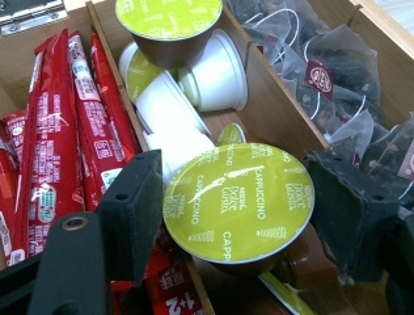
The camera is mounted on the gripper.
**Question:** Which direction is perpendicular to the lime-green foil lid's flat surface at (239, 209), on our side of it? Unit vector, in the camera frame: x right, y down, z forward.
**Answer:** x=-0.13, y=-0.72, z=-0.68

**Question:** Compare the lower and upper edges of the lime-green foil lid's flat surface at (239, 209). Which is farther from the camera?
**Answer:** upper

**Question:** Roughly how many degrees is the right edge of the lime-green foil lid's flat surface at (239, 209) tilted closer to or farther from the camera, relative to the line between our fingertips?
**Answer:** 7° closer

